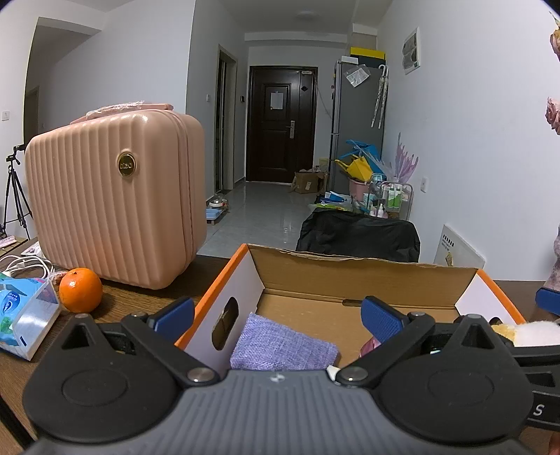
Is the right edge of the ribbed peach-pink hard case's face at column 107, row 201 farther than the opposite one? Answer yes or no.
no
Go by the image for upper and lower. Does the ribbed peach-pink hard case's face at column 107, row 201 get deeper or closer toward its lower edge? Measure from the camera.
deeper
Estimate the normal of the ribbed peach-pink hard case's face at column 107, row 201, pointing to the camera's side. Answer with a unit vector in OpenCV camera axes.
x=-0.08, y=0.35, z=-0.93
